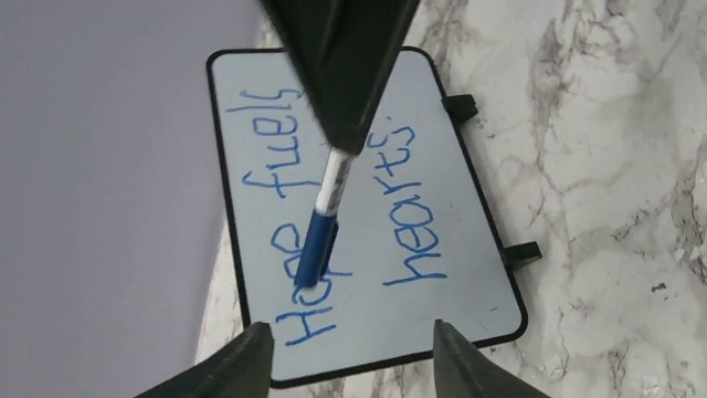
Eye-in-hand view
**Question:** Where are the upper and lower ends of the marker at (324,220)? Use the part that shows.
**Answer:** (342,150) and (306,289)

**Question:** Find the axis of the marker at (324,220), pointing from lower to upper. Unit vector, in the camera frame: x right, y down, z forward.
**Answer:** x=0.25, y=-0.84, z=-0.49

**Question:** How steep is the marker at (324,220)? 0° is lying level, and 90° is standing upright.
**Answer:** 21°.

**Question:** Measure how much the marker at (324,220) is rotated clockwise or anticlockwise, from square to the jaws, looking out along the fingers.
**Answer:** Clockwise by 16°.

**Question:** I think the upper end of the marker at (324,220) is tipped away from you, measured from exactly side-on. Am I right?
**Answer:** No.

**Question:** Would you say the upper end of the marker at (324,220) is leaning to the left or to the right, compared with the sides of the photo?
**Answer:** Right.

